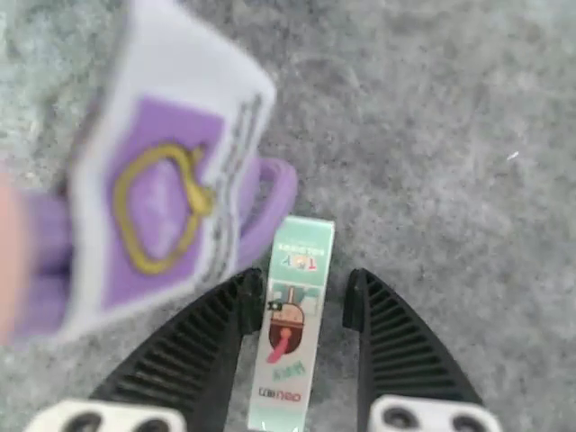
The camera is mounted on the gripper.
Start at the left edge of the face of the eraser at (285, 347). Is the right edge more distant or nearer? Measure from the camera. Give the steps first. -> Normal (right, down, forward): x=-0.13, y=-0.04, z=-0.99
Result: Nearer.
